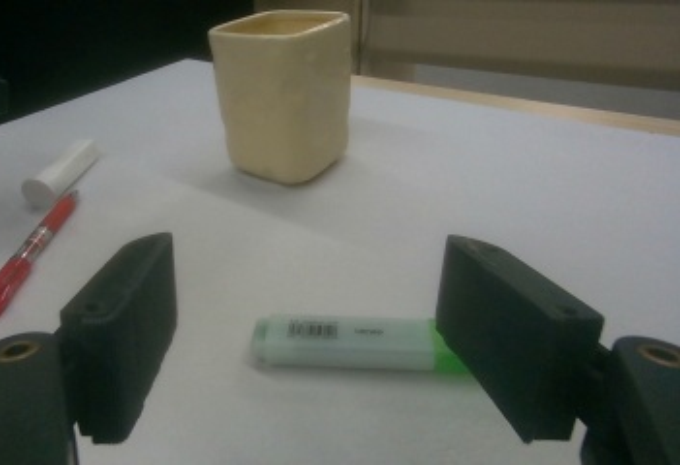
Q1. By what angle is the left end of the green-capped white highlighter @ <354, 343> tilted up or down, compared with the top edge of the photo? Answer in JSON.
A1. {"direction": "up", "degrees": 3}

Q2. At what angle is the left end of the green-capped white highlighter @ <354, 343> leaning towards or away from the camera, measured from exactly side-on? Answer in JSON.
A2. {"direction": "towards", "degrees": 2}

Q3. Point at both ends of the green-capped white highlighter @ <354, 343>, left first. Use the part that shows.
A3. <251, 338> and <468, 349>

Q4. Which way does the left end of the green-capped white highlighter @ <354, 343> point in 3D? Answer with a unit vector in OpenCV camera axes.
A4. (-1.00, -0.01, 0.01)

